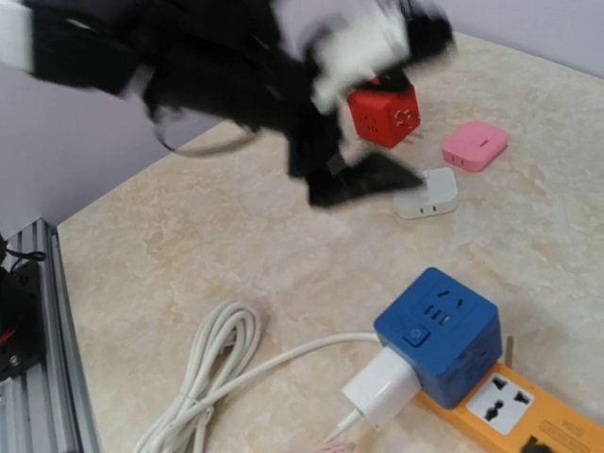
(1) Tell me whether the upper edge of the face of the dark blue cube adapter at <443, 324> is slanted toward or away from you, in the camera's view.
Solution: Away
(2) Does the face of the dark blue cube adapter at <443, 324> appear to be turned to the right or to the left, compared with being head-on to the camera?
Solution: Left
